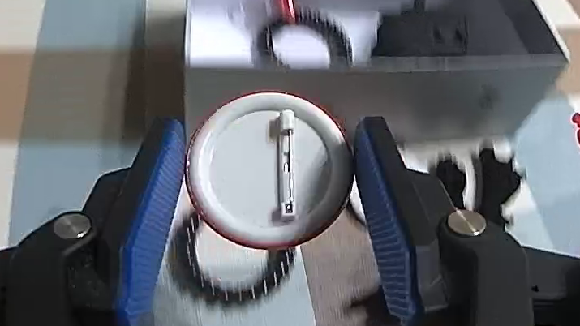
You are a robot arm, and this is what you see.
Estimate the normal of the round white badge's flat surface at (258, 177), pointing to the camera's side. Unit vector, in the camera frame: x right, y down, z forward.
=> [0.08, -0.29, -0.95]
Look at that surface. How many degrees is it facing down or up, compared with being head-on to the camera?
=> 15° up
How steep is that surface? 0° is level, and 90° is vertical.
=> 13°
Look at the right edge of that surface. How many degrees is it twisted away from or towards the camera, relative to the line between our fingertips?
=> 2° away
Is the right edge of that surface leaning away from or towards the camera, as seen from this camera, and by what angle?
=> 1° away
